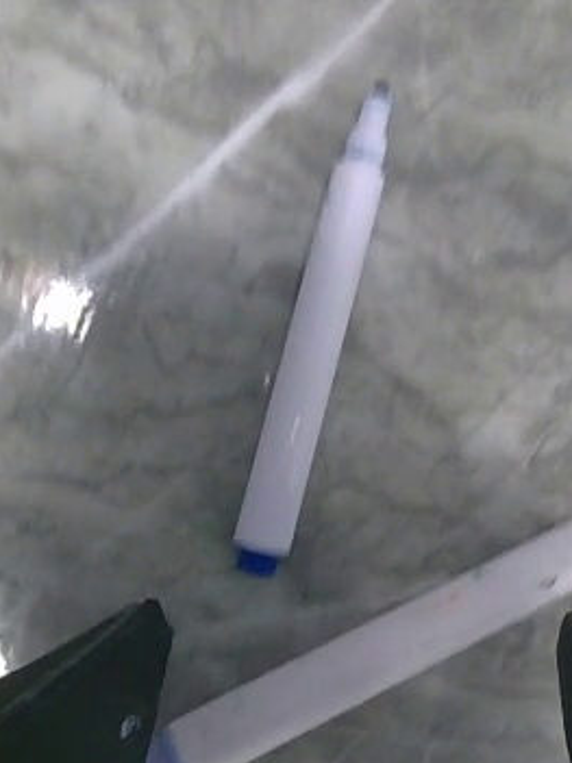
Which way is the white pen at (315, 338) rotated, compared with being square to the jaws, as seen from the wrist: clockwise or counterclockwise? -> clockwise
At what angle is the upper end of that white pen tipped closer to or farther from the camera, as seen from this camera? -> farther from the camera by 5 deg
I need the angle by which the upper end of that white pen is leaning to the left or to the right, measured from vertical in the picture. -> to the right by 15 deg
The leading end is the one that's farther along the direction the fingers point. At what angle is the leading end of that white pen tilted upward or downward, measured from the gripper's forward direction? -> upward by 46 deg
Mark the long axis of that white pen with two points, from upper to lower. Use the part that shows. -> (384, 81) and (252, 572)
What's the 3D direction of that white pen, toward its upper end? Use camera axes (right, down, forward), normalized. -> [0.27, -0.96, 0.02]
